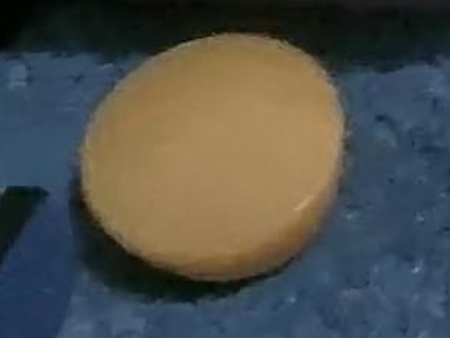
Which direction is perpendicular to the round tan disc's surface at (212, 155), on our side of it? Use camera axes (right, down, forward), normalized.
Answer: x=-0.28, y=-0.52, z=-0.81
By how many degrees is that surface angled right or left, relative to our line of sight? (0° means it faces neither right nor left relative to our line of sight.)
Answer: left by 20 deg
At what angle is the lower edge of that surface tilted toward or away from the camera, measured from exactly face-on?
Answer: toward by 34 deg
